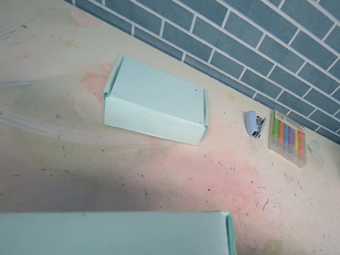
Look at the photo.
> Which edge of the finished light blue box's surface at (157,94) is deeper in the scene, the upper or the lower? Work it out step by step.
Normal (right, down, forward): x=0.24, y=-0.66, z=-0.71
Result: upper
